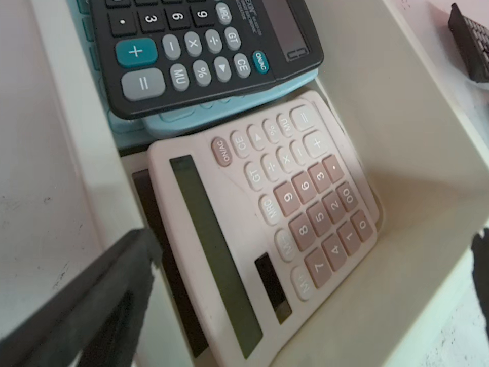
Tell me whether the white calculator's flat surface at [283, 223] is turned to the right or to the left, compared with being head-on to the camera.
right
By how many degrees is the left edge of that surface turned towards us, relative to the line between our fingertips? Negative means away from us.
38
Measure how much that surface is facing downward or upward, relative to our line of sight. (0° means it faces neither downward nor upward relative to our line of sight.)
15 degrees up
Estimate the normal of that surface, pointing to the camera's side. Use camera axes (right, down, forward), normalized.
(0.47, -0.28, -0.84)
